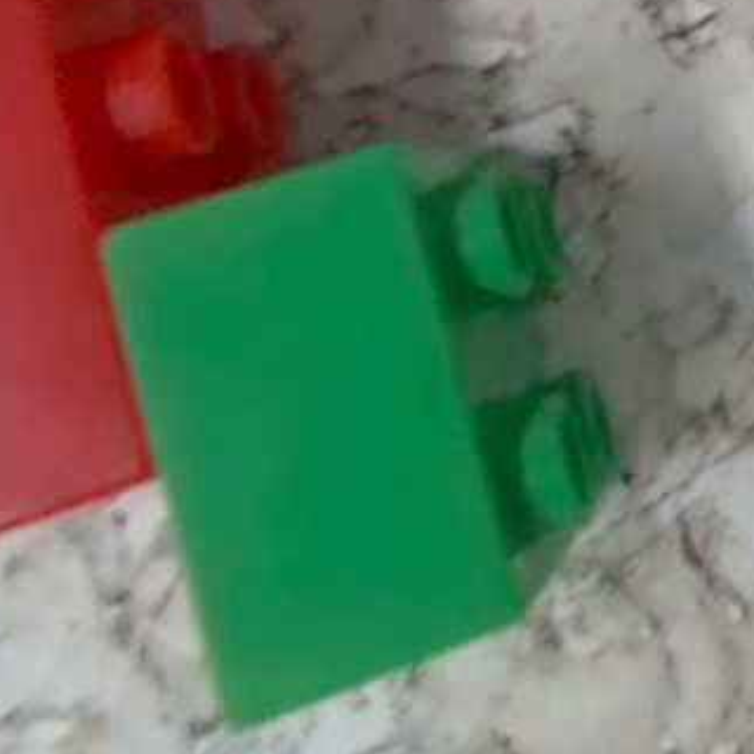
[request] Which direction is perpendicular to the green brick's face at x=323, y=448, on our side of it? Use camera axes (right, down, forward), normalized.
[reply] x=-0.22, y=0.11, z=-0.97
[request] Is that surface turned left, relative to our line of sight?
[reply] Yes.
